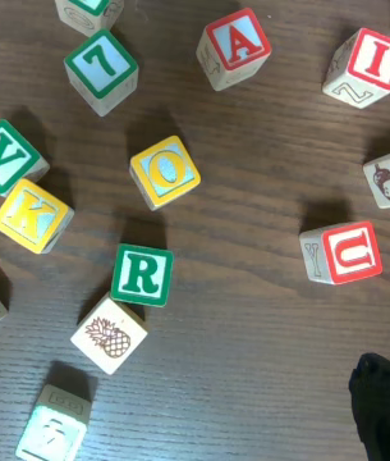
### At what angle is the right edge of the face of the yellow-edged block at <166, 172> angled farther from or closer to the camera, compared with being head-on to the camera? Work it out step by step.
Normal (right, down, forward): [0.18, -0.03, -0.98]
Result: 7 degrees farther from the camera

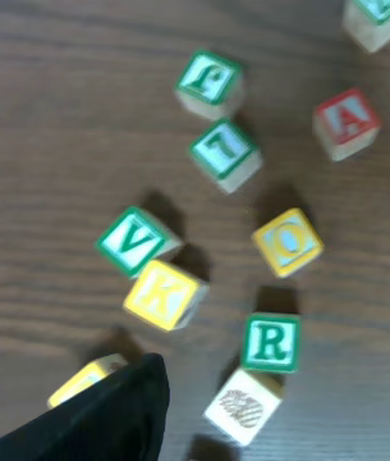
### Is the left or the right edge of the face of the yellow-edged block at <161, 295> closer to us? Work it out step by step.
Normal (right, down, forward): [-0.25, -0.13, -0.96]
Result: the right edge

